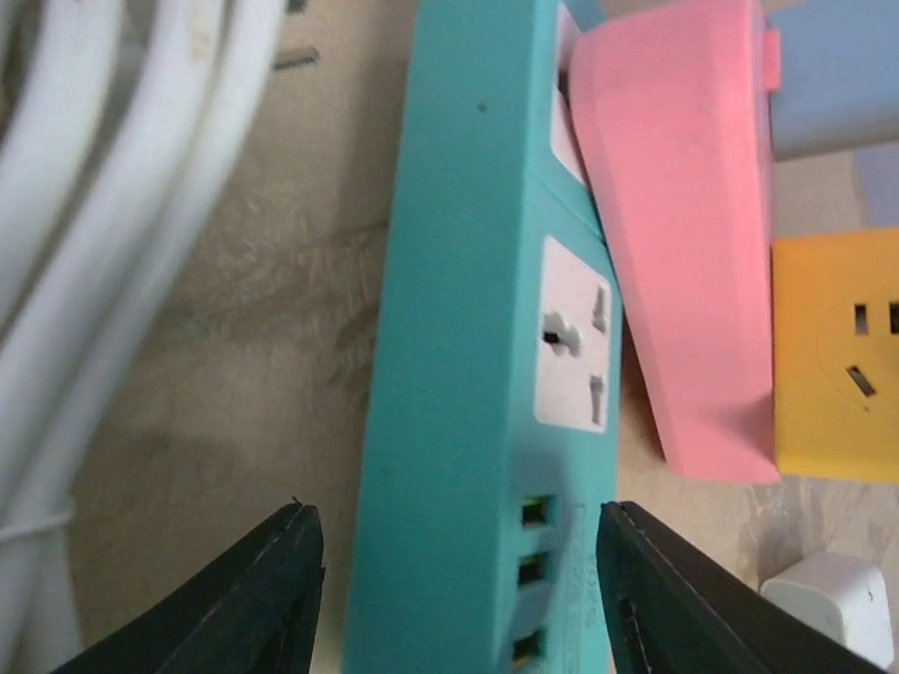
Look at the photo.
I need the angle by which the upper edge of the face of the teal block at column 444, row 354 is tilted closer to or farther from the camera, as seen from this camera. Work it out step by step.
Normal (right, down, forward): x=-0.51, y=-0.22, z=-0.83
Result: Farther by 13°
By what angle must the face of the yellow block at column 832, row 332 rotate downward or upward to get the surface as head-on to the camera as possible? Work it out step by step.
Normal (right, down, forward): x=-0.48, y=-0.20, z=-0.85
Result: Turn it down by 12°
